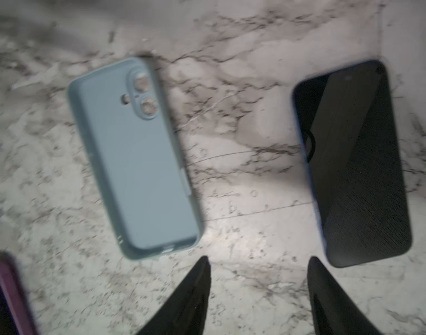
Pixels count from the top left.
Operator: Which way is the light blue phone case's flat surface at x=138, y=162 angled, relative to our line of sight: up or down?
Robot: down
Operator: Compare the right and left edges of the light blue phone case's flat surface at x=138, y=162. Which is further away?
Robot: left
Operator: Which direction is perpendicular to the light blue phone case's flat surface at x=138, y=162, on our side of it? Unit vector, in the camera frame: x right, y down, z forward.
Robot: [-0.29, 0.15, -0.94]
